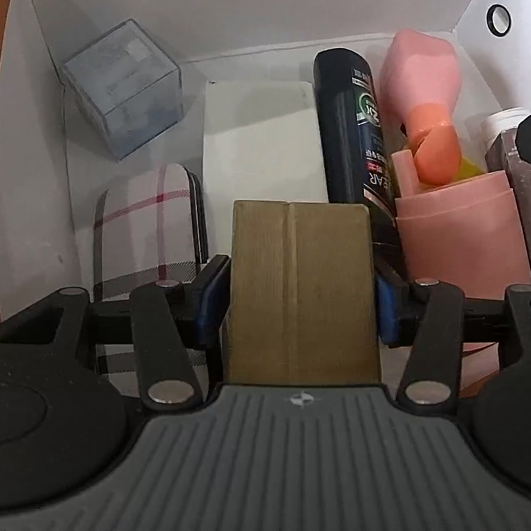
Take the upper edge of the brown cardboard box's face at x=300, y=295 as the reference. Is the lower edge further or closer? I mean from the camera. Closer
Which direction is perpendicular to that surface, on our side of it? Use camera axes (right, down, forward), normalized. (-0.05, -0.34, -0.94)
